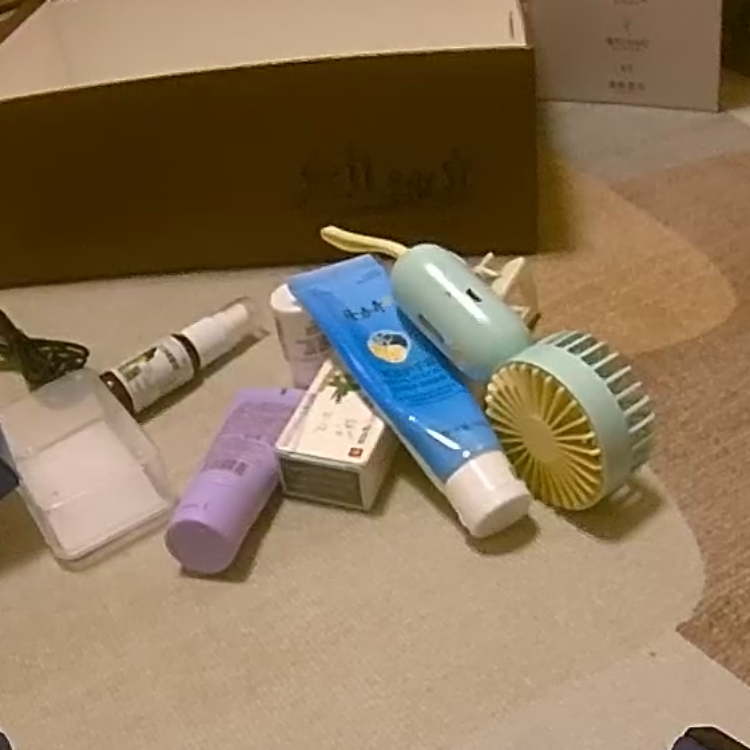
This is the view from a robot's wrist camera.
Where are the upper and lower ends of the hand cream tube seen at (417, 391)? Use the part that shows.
(323, 256) and (508, 528)
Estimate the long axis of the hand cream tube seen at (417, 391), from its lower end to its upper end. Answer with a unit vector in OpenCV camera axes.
(-0.44, -0.67, 0.59)
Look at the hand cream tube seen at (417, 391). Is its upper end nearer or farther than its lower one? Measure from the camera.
farther
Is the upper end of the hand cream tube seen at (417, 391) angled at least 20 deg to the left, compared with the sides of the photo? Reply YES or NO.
YES
